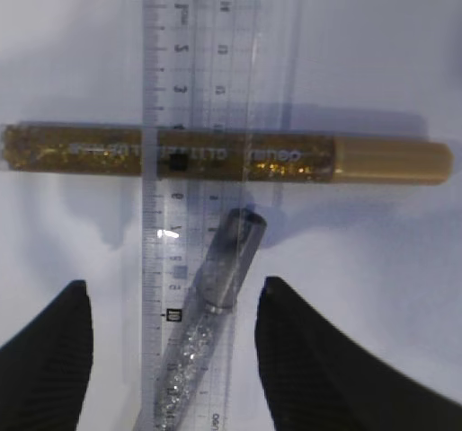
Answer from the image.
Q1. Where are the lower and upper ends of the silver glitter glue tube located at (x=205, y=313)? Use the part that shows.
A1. (x=158, y=430) and (x=248, y=209)

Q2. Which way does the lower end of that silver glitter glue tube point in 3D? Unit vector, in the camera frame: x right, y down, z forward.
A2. (-0.36, 0.89, 0.27)

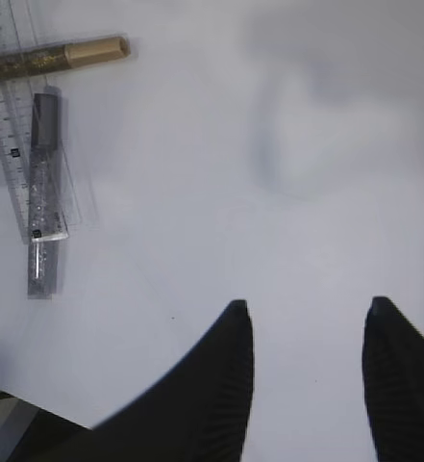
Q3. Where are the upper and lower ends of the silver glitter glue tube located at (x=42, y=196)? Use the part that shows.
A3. (x=43, y=93) and (x=41, y=298)

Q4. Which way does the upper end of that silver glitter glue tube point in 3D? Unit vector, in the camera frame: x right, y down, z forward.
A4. (0.07, -0.97, -0.25)

